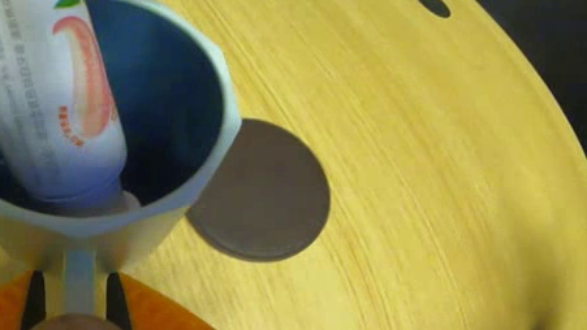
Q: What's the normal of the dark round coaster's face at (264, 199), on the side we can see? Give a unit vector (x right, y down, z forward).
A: [0.46, -0.38, -0.80]
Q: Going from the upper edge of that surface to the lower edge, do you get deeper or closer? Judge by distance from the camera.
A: Closer
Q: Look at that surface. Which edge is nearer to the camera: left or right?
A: The left edge
